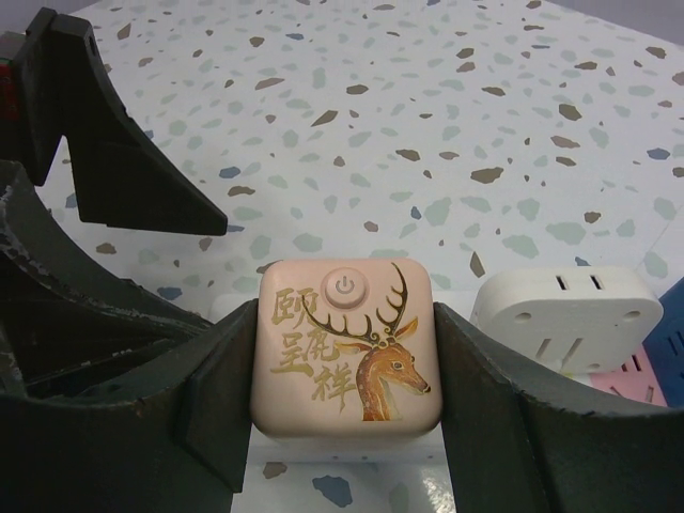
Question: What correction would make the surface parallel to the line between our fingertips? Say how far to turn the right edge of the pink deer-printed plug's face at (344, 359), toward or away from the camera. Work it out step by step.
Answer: Normal (right, down, forward): (-0.03, -0.47, -0.88)
Line between the fingertips: (1.00, 0.00, -0.02)
Result: 0°

